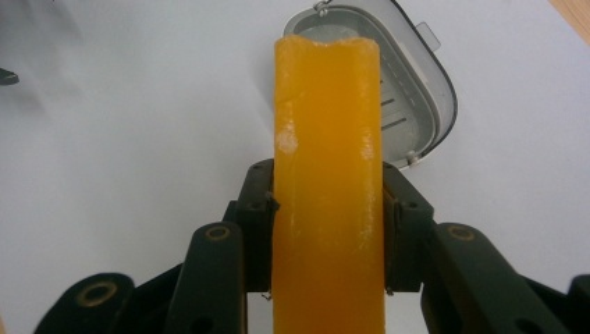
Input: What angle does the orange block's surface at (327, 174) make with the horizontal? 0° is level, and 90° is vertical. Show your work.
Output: Normal (right, down, forward): (-0.06, -0.11, -0.99)
Up: (0.01, -0.21, -0.98)
Result: 7°.
